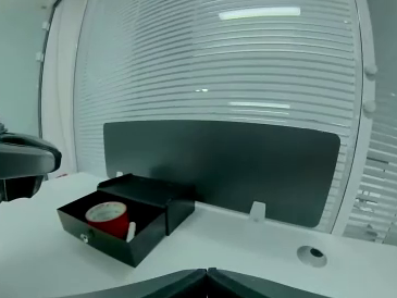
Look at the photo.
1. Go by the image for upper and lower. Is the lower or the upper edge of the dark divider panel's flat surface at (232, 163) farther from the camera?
The lower edge.
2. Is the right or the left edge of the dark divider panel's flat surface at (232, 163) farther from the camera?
The left edge.
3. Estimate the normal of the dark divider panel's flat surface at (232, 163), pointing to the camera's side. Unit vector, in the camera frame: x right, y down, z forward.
[-0.46, 0.09, -0.88]
